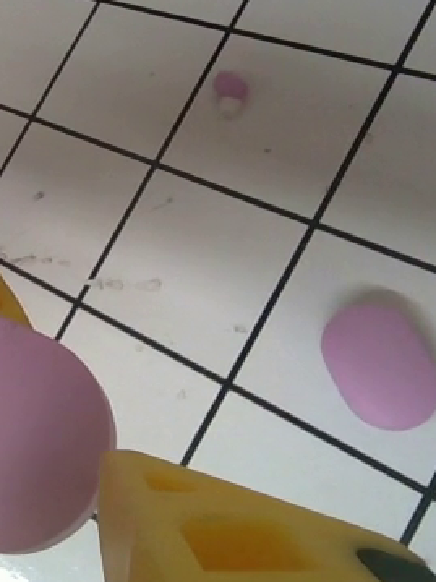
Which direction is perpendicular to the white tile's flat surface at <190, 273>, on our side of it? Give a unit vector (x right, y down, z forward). x=-0.14, y=-0.24, z=-0.96
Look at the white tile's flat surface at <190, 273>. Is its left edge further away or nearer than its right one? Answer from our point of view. Further away
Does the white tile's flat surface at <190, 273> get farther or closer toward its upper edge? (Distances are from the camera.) Farther
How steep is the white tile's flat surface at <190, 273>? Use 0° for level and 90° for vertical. 0 deg
